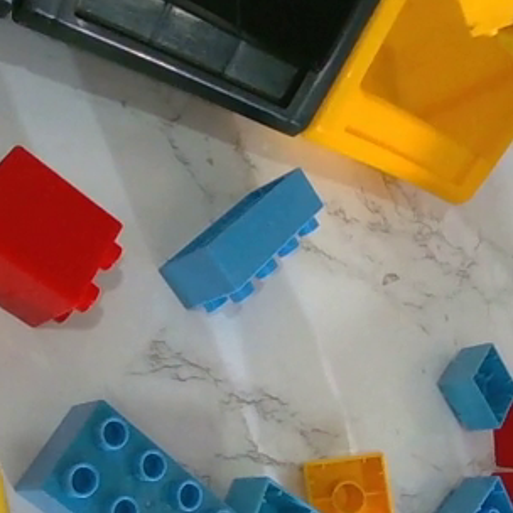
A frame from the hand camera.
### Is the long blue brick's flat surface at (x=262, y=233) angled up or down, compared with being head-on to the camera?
up

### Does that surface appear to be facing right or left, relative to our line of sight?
right

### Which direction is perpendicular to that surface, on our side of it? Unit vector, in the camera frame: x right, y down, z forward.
(0.61, -0.30, -0.73)

